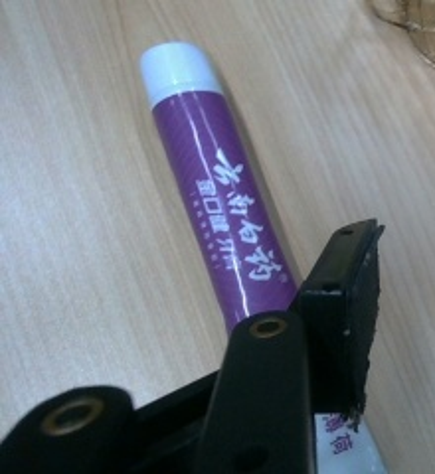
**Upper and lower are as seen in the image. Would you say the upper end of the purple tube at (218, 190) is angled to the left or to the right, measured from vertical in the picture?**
Left

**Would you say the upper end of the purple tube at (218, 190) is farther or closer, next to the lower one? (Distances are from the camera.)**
Farther

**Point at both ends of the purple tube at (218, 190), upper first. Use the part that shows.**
(166, 43) and (263, 317)

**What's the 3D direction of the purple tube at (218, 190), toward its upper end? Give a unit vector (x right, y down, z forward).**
x=-0.30, y=-0.93, z=0.21

